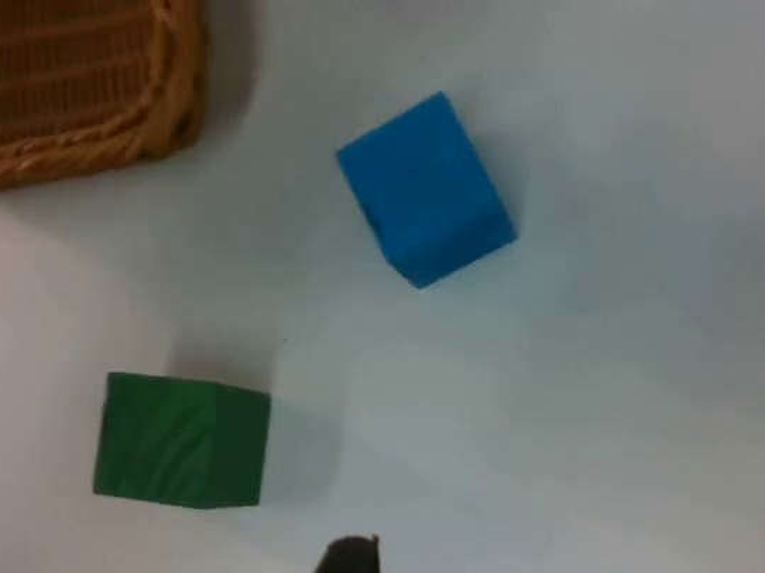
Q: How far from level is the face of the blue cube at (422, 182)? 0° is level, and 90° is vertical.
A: 0°
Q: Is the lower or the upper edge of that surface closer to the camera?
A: the lower edge
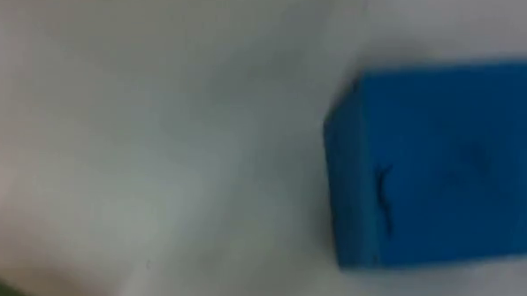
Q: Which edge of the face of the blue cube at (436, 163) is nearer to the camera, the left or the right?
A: the left edge
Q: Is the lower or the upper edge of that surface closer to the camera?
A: the lower edge
